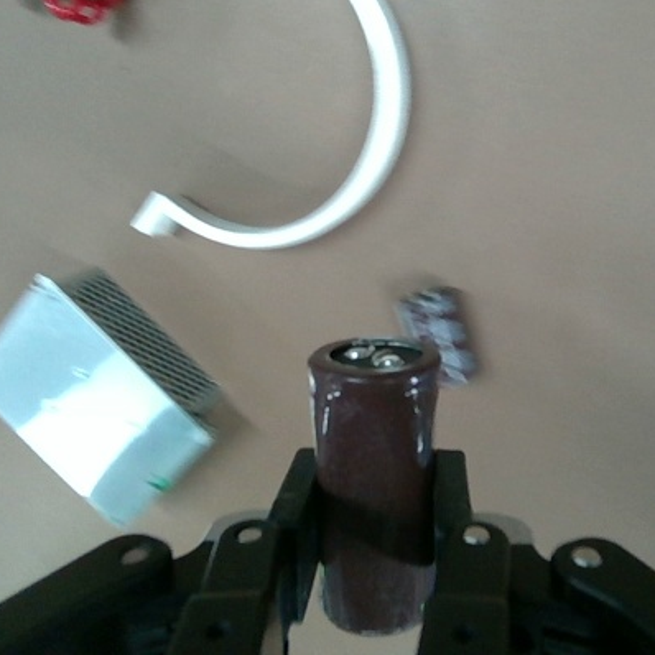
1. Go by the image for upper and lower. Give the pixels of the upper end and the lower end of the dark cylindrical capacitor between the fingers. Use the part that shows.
(367, 339) and (384, 634)
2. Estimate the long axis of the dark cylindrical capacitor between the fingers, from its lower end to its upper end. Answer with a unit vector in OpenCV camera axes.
[-0.07, -0.97, -0.24]
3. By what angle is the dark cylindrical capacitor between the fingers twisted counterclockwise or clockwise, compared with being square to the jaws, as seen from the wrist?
CCW by 1°
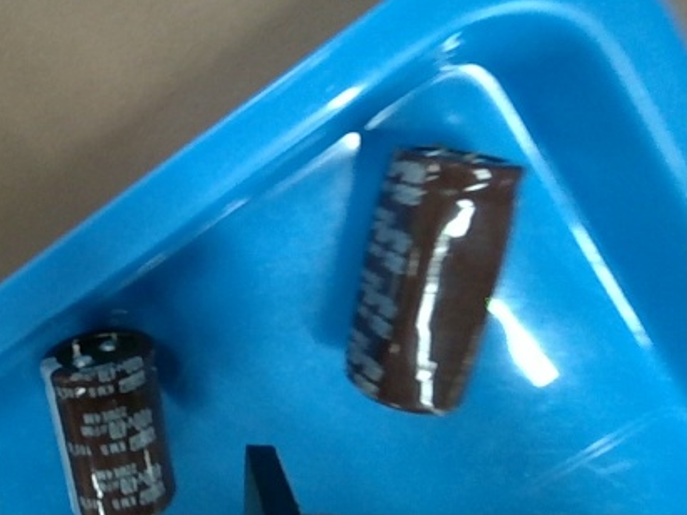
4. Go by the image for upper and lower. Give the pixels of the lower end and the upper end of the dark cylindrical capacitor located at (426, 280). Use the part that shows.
(398, 407) and (455, 150)
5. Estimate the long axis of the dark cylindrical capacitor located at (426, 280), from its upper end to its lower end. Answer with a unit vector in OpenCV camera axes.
[-0.16, 0.95, 0.27]
